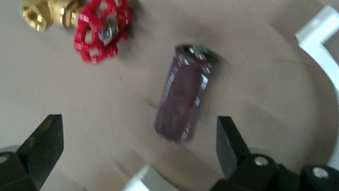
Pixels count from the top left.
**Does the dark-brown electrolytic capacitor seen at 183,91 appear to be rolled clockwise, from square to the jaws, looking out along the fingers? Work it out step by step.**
Ends: lower 168,140; upper 198,45
Axis, upper to lower (right, down, forward): [-0.28, 0.87, 0.42]
Fingers: [-0.04, -0.32, 0.95]
Result: Yes.

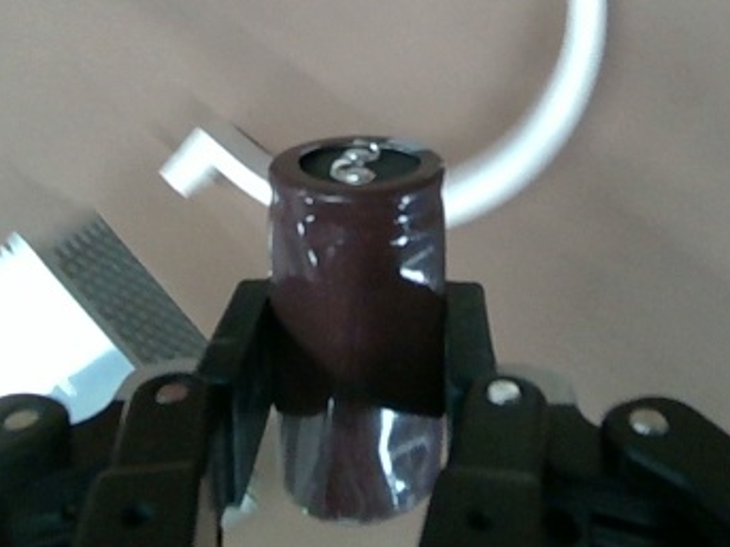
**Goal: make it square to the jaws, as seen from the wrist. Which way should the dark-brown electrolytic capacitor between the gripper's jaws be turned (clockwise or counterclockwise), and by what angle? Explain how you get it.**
Ends: lower 355,521; upper 360,139
Axis, upper to lower (right, down, forward): [-0.01, 0.92, 0.39]
Fingers: [0.05, -0.35, 0.94]
Result: Turn it CCW by 2°.

